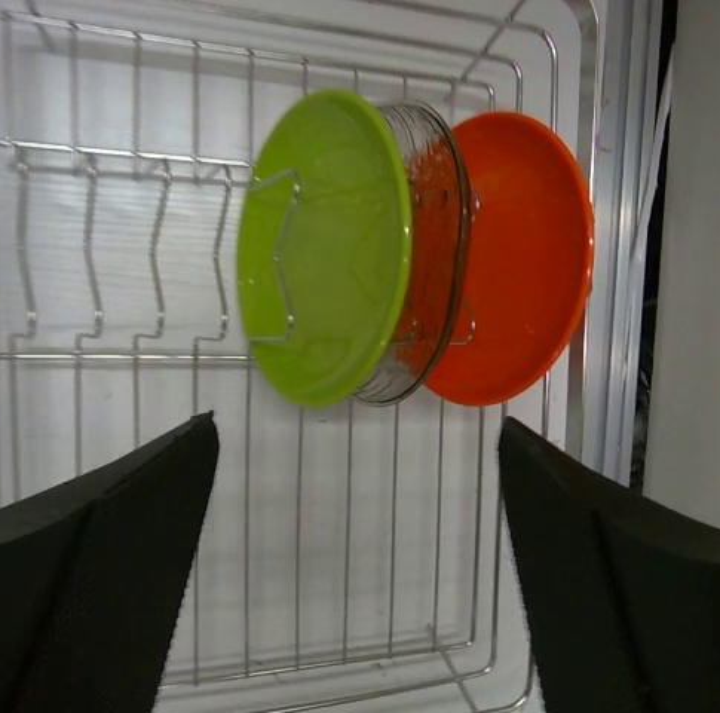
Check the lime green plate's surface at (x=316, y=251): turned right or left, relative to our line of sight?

left

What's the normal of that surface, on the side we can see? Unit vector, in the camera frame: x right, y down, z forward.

[-0.77, 0.01, -0.64]

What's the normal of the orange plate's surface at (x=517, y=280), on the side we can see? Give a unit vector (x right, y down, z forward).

[-0.79, -0.06, -0.61]

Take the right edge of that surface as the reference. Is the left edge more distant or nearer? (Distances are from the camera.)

more distant

